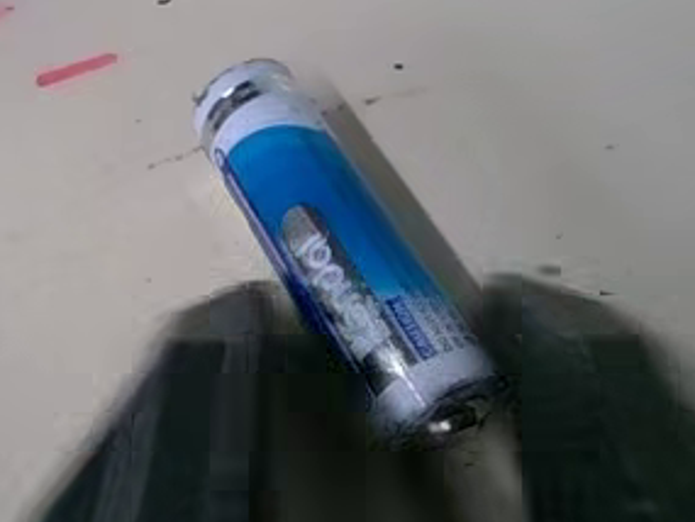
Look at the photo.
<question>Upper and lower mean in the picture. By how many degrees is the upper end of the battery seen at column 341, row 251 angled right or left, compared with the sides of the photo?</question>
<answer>left by 34°</answer>
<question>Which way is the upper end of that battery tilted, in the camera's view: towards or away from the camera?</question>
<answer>away from the camera</answer>
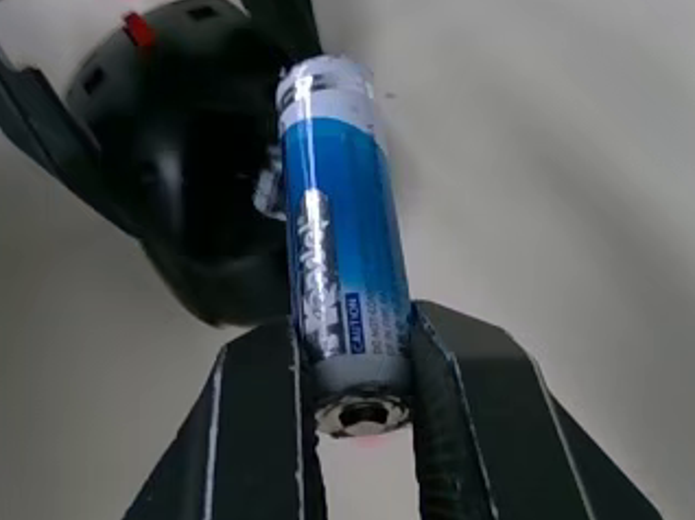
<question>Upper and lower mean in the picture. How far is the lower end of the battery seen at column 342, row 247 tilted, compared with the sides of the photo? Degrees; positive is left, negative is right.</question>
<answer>-6</answer>
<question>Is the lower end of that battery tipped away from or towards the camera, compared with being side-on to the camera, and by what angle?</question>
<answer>towards the camera by 40°</answer>
